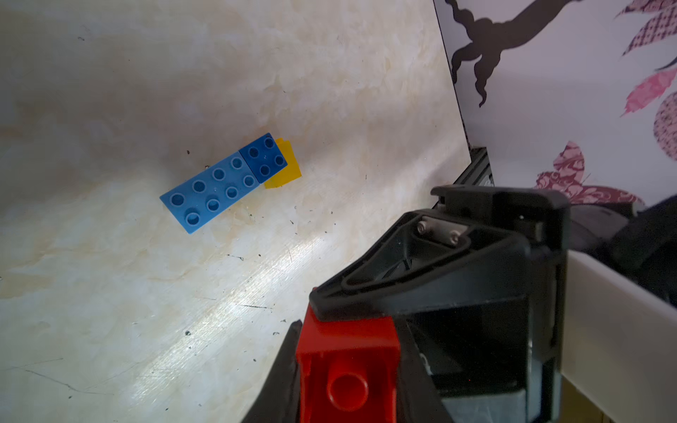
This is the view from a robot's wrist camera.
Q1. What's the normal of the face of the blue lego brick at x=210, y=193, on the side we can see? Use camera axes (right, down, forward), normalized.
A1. [0.63, 0.04, -0.78]

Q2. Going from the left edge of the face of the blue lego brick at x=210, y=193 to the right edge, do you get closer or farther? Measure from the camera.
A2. farther

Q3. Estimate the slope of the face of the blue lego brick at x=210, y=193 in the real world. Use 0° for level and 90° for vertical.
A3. 2°

